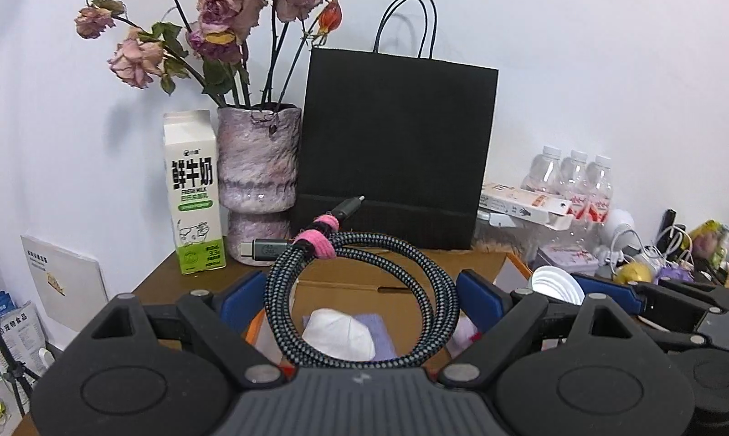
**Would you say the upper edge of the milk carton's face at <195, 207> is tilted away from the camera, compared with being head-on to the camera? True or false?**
False

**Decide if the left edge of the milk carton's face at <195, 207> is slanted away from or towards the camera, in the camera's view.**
Towards

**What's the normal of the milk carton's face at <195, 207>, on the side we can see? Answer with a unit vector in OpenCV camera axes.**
(0.58, 0.34, -0.74)

